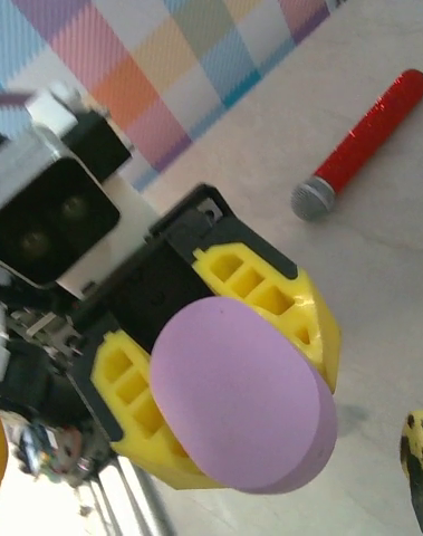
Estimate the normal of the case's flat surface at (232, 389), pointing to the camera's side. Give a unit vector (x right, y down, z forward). (-0.50, -0.49, -0.71)
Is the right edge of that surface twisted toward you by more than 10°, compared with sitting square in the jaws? yep
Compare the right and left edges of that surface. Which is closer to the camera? the right edge
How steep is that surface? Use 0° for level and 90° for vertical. 2°
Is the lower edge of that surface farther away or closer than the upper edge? closer
